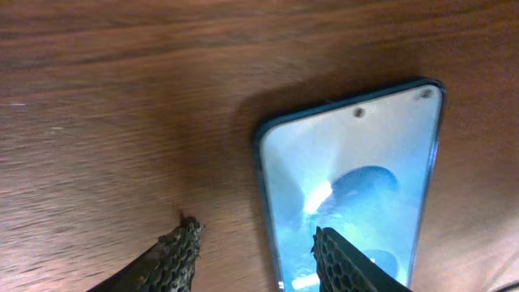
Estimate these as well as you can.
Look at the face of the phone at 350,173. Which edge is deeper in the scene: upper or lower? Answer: the lower edge
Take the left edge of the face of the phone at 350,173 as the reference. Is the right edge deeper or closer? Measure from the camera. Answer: deeper
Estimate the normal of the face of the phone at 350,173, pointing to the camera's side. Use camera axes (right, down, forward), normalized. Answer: [0.27, 0.42, -0.86]
